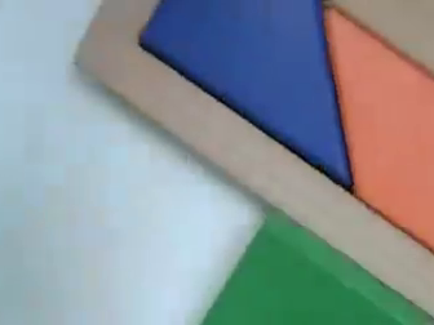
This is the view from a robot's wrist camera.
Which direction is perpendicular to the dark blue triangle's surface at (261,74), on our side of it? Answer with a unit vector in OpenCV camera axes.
[-0.26, -0.02, -0.97]
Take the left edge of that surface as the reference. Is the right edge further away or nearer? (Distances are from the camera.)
nearer
